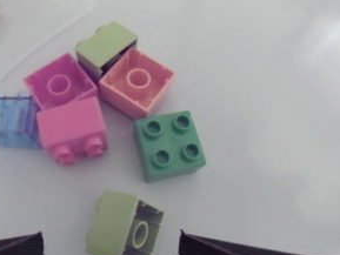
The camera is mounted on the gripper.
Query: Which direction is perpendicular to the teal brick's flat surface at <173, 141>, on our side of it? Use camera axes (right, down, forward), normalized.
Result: [0.22, -0.37, -0.90]
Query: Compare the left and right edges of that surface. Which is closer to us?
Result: Left
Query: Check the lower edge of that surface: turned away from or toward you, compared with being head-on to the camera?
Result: Toward
